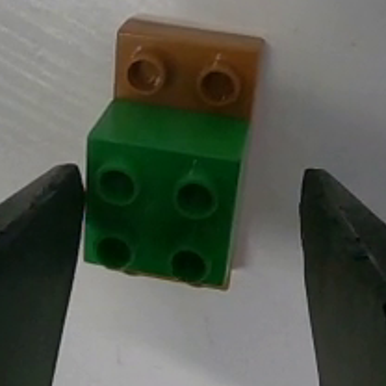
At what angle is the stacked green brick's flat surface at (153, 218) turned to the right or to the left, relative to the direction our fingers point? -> To the left by 8 degrees
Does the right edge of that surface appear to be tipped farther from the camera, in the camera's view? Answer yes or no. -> No
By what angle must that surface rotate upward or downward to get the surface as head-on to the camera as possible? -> Turn it upward by 31 degrees
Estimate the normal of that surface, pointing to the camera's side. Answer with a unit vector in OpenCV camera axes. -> x=-0.16, y=0.48, z=-0.86
